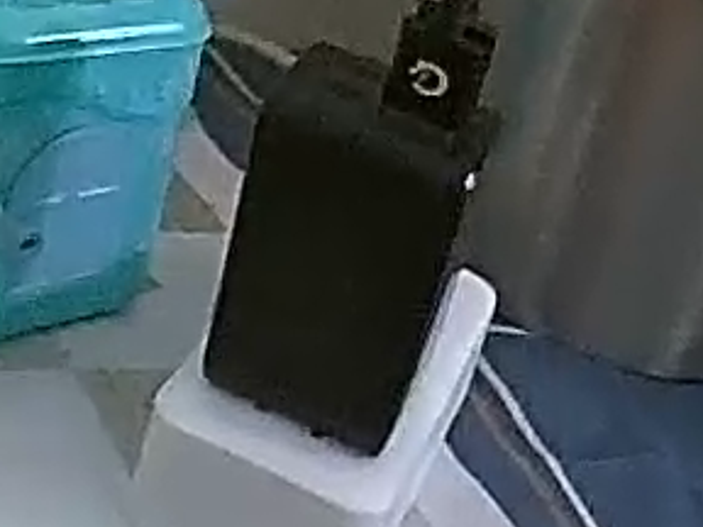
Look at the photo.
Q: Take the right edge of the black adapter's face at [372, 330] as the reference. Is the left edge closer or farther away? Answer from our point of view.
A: farther away
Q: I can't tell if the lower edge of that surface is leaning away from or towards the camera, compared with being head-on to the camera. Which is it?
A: away from the camera
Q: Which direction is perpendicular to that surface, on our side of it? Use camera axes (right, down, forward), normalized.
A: [-0.25, 0.42, -0.87]
